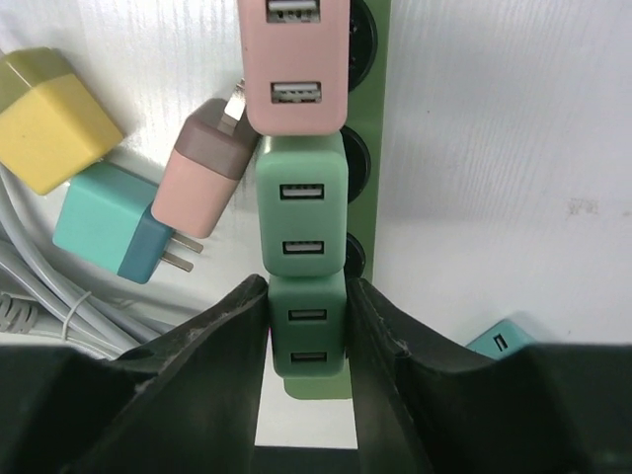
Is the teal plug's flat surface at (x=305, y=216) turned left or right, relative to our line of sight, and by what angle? Right by 1 degree
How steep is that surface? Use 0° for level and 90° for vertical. 1 degree
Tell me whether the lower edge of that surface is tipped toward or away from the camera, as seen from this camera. Away from the camera
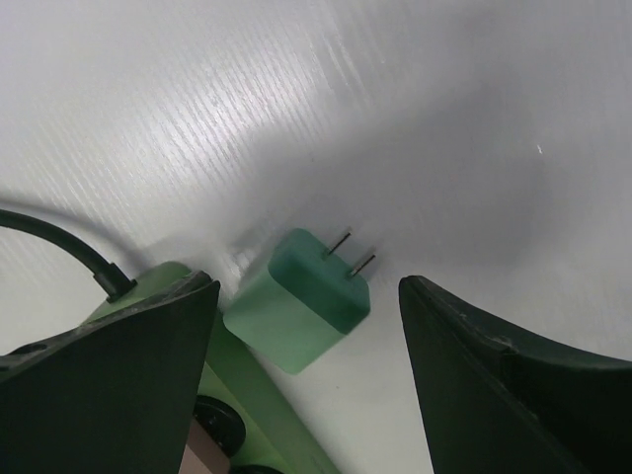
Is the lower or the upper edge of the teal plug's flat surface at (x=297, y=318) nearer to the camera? The upper edge
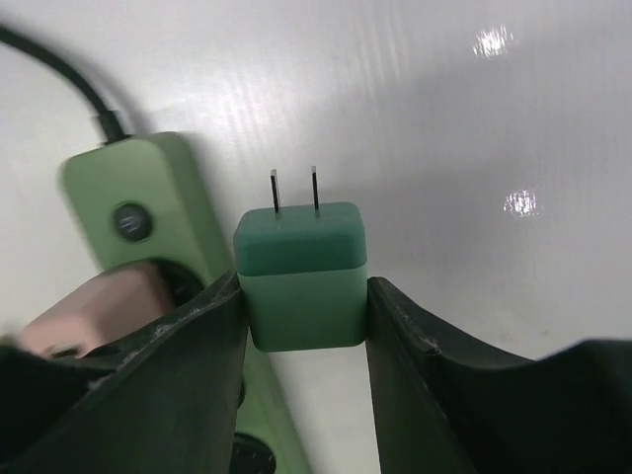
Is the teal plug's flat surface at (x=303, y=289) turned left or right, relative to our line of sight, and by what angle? Left by 1 degree
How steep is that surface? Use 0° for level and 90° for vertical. 3 degrees
